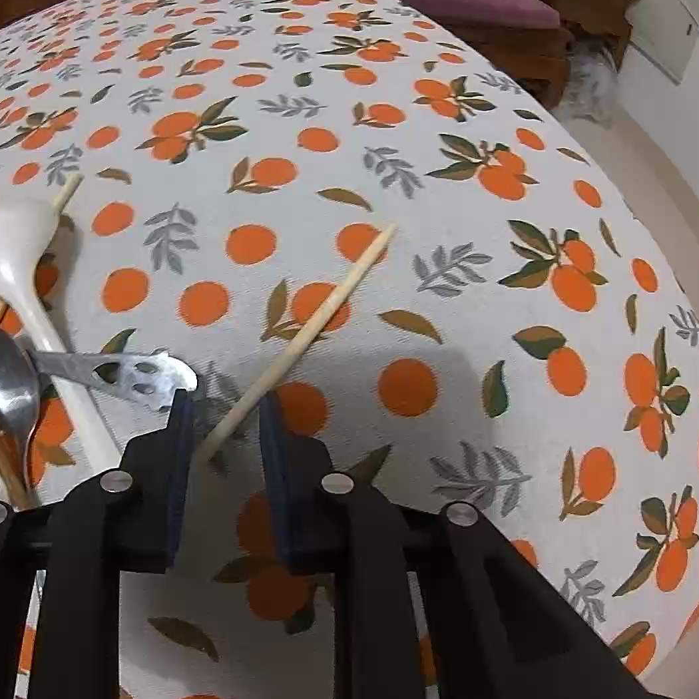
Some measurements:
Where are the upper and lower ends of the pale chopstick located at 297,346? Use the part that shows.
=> 395,224 and 193,462
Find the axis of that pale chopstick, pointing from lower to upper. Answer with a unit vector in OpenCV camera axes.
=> [0.56, -0.73, 0.39]
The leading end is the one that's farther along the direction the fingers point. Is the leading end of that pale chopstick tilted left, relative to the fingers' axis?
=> no
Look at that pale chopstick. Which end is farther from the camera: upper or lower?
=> the upper end
